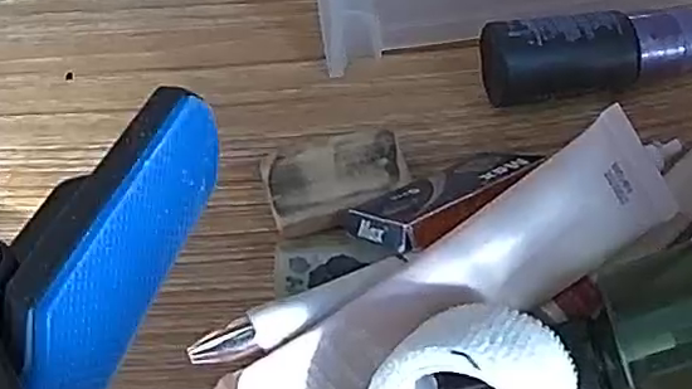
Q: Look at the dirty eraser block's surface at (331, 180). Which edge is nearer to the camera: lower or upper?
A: Lower
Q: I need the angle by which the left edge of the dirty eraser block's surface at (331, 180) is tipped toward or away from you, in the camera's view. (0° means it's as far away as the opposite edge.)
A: Away by 7 deg
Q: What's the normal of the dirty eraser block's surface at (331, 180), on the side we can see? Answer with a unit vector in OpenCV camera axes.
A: x=-0.09, y=-0.50, z=-0.86
